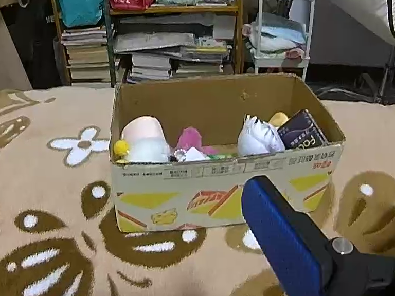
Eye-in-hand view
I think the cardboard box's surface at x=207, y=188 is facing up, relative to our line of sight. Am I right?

No

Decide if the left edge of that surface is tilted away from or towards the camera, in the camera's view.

Towards

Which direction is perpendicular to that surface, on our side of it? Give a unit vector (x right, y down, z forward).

[0.16, 0.67, -0.73]

